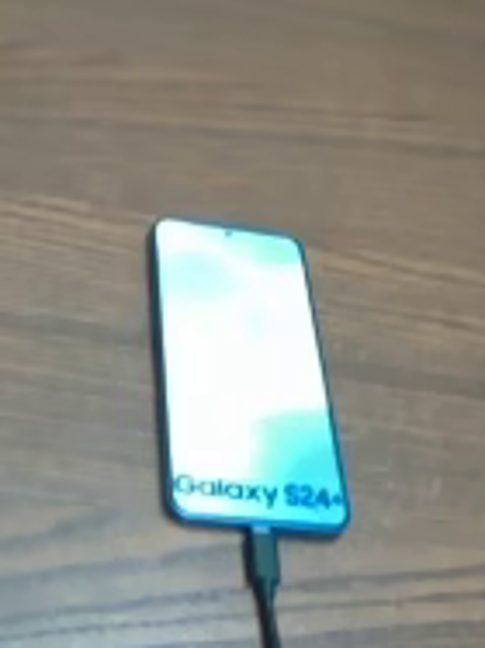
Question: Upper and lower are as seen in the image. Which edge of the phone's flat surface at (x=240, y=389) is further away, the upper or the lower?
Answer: the upper edge

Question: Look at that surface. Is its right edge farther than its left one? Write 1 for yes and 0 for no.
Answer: 1

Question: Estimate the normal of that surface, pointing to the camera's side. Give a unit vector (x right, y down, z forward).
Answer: [0.32, -0.61, -0.73]

